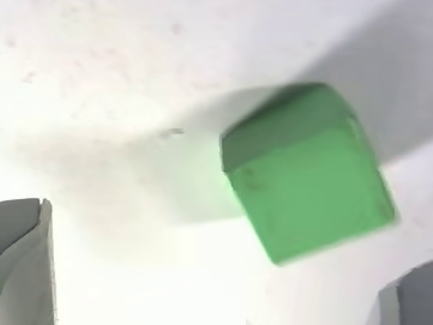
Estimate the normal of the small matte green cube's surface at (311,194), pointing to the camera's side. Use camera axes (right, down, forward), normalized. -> x=0.05, y=0.30, z=-0.95
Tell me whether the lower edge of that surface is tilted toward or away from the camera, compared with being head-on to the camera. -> away from the camera
